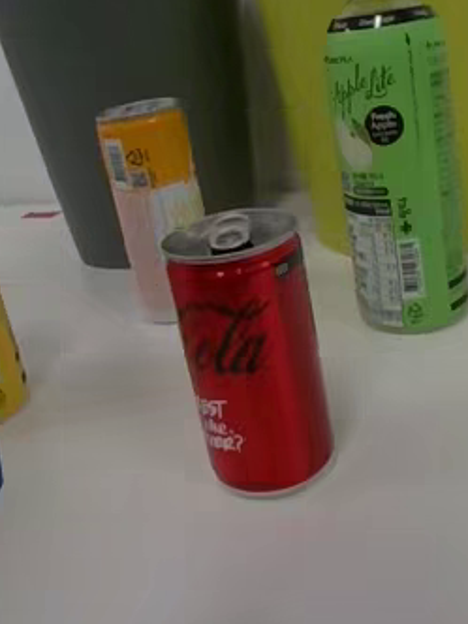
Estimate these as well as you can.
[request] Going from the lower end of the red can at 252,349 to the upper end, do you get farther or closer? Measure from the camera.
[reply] Closer
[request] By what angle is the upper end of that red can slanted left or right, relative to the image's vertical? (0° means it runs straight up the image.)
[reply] 12° left
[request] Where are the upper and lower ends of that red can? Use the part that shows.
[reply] 224,213 and 282,491
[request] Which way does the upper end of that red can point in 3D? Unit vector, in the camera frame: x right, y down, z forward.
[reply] x=-0.19, y=-0.89, z=-0.40
